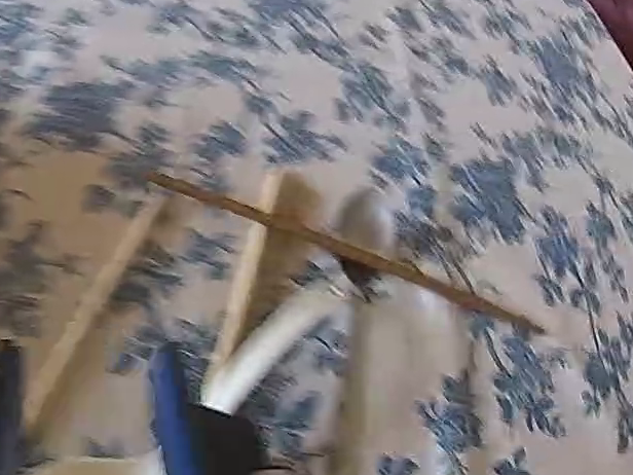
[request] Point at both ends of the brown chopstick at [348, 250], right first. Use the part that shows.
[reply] [542, 330] and [148, 174]
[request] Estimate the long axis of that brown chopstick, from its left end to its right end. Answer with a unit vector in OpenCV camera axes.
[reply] x=0.93, y=0.36, z=0.03
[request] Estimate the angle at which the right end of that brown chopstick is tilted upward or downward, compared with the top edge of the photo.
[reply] 22° down
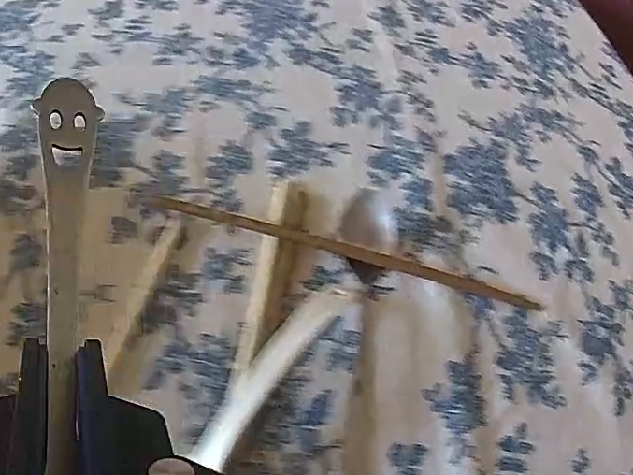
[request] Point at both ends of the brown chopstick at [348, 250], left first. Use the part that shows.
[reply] [148, 197] and [542, 306]
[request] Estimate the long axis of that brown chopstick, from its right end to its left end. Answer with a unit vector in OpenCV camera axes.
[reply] x=-0.97, y=-0.26, z=0.04
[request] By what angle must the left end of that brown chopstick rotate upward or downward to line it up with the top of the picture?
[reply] turn it 16° down
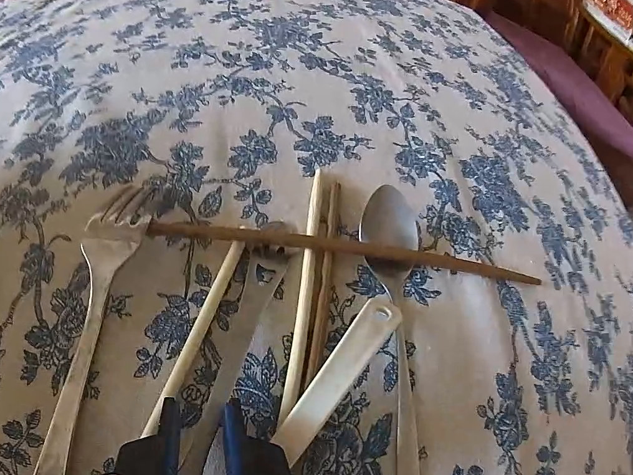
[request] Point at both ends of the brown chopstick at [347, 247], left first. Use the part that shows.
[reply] [147, 228] and [541, 283]
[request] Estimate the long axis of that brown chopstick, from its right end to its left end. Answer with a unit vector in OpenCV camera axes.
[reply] x=-0.98, y=-0.11, z=-0.17
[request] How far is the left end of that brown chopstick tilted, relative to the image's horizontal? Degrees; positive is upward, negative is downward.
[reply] 8
